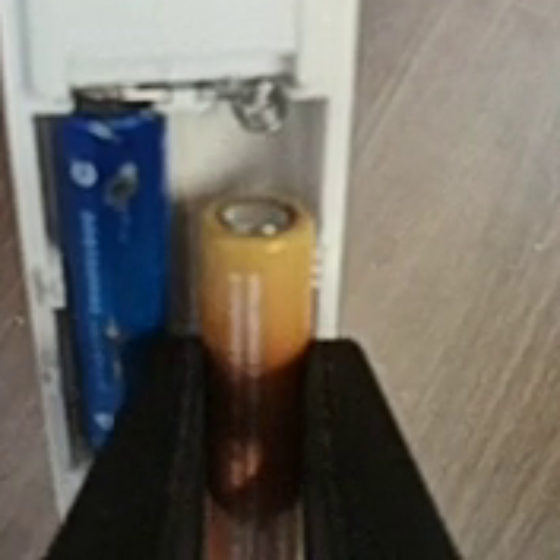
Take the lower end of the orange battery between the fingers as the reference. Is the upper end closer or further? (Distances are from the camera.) closer
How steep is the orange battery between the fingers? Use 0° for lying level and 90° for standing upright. 9 degrees
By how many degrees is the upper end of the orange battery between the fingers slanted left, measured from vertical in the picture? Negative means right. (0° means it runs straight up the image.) 0
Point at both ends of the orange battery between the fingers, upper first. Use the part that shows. <254, 197> and <256, 558>
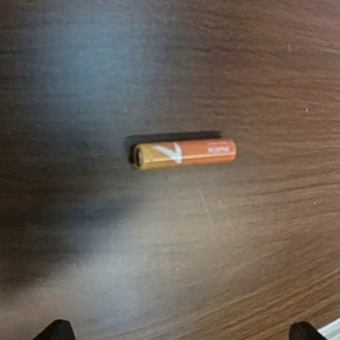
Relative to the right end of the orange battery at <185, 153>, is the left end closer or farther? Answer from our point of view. closer
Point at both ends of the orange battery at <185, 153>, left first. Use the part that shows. <133, 157> and <236, 149>
